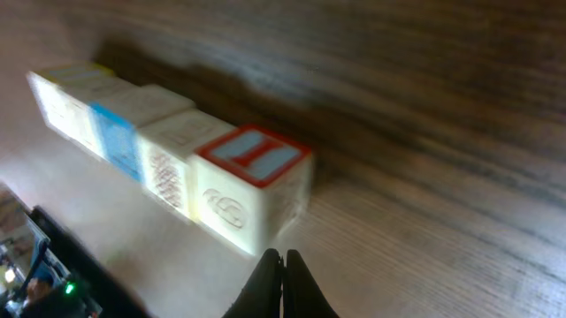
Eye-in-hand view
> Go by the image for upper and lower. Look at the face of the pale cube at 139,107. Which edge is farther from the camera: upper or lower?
the upper edge
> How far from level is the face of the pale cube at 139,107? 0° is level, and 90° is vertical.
85 degrees
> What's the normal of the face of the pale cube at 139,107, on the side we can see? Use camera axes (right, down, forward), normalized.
x=0.04, y=-0.81, z=-0.59
